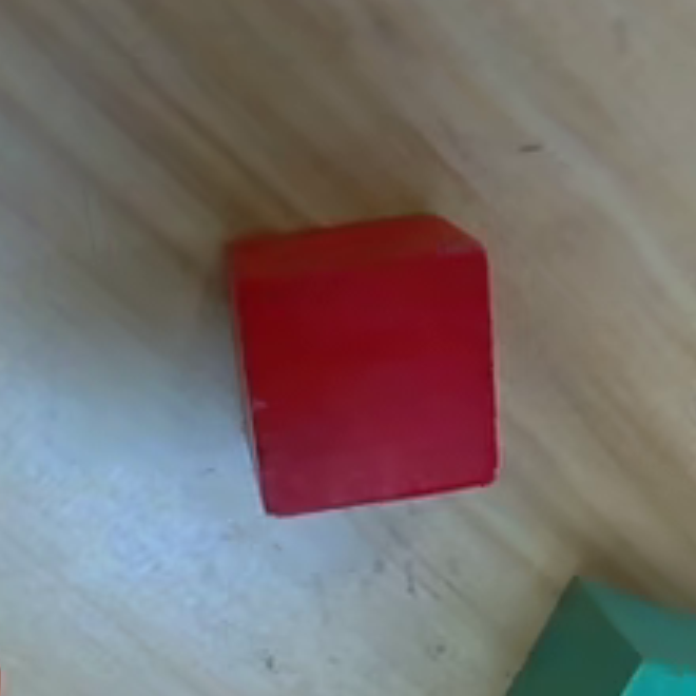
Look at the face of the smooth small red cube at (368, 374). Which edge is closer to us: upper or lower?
the upper edge
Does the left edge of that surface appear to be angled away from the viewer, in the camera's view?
no
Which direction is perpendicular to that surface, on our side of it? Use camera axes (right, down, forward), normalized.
x=0.16, y=0.23, z=-0.96
